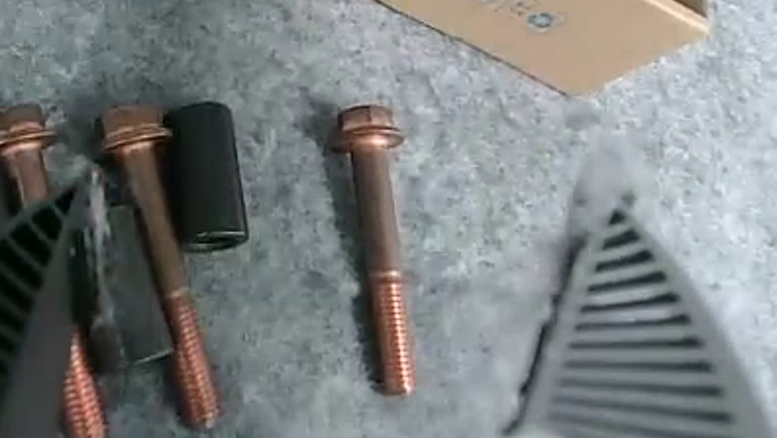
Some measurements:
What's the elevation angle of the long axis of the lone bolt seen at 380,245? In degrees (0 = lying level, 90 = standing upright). 5°
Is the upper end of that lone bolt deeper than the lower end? yes
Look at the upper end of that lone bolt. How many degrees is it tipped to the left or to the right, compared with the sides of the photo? 7° left
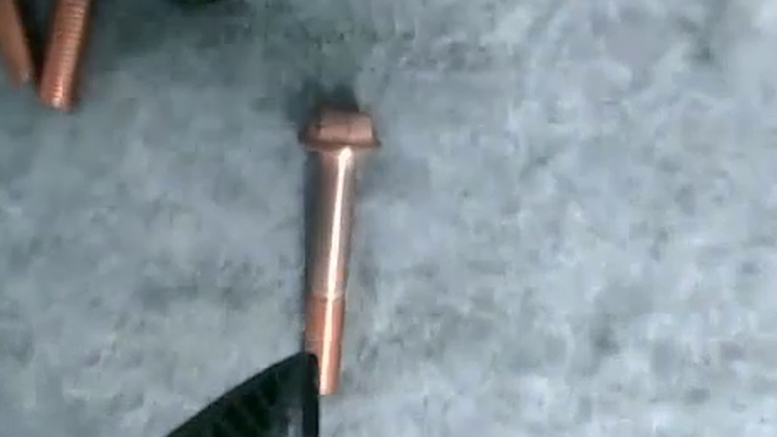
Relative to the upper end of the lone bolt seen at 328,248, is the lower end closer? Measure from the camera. no
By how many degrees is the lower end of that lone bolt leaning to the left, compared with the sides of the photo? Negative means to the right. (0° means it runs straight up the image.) 4
